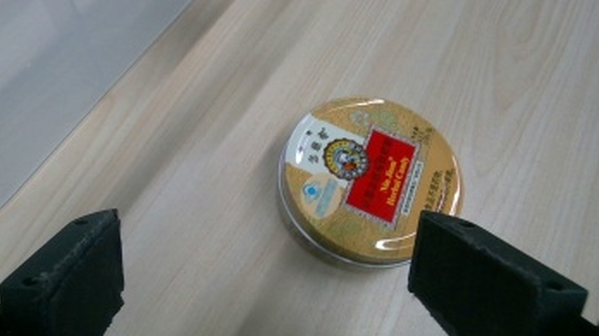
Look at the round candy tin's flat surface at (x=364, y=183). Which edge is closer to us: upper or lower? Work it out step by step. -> Normal (right, down, forward): [0.21, -0.46, -0.86]
Result: lower
